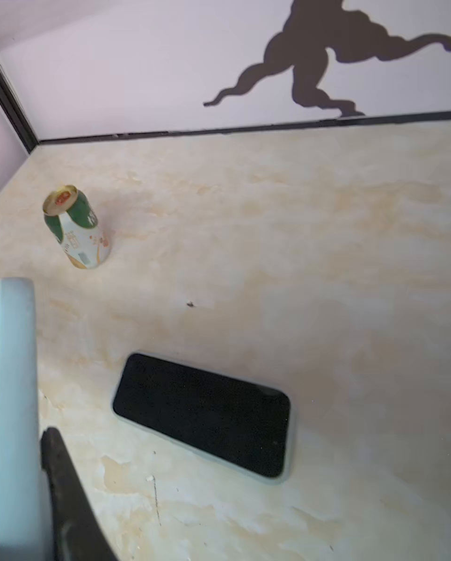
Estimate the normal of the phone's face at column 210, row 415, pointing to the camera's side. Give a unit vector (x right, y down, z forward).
x=-0.12, y=-0.59, z=-0.80

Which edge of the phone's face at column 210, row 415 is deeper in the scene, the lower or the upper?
Upper

